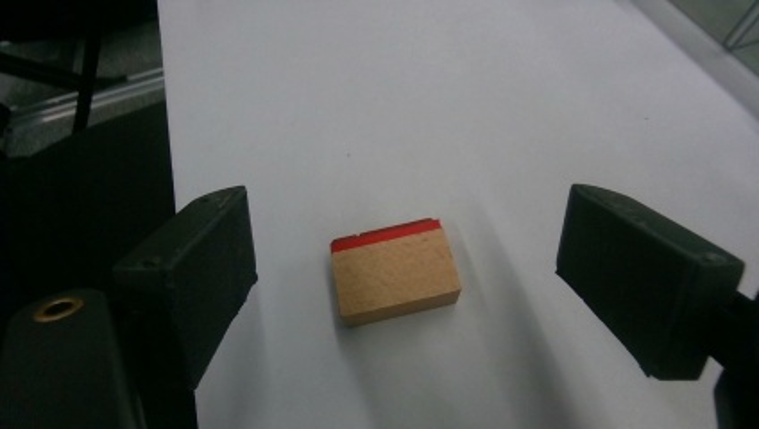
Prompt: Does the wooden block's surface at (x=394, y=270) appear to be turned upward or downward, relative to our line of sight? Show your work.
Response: Normal (right, down, forward): (-0.08, -0.42, -0.91)
Result: Upward

